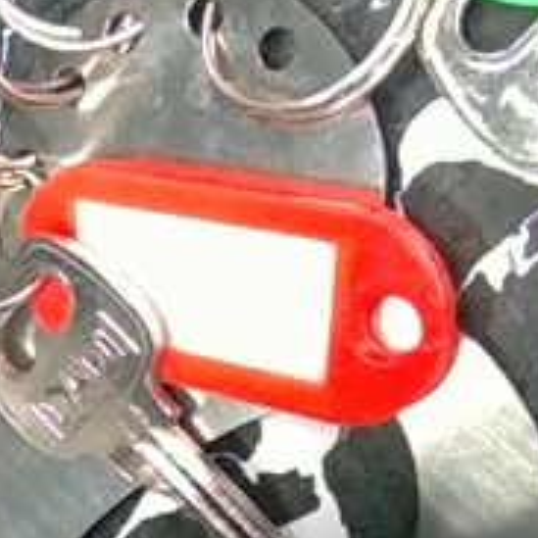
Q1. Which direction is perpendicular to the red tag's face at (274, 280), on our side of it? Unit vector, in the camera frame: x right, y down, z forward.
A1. [-0.47, 0.11, -0.88]

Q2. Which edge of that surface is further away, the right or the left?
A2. The left edge

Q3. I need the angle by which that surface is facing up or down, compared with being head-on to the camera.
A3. 8 degrees down

